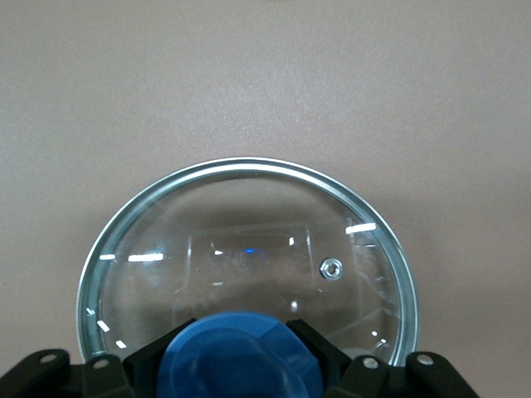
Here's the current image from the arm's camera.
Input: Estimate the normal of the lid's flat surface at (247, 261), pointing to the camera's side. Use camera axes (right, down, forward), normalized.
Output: (0.00, 0.09, -1.00)
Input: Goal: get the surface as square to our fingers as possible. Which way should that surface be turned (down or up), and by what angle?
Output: turn it up by 1°
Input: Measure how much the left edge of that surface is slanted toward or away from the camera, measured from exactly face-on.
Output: away by 3°
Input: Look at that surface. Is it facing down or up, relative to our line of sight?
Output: down
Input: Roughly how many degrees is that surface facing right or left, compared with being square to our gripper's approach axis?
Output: right by 1°
